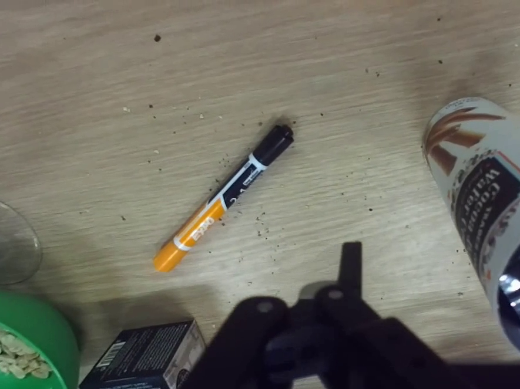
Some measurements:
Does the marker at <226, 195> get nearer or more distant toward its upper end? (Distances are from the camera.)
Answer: nearer
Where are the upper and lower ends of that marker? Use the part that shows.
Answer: <290, 127> and <156, 269>
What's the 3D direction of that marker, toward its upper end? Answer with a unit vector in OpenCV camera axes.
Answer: [0.62, -0.66, -0.43]
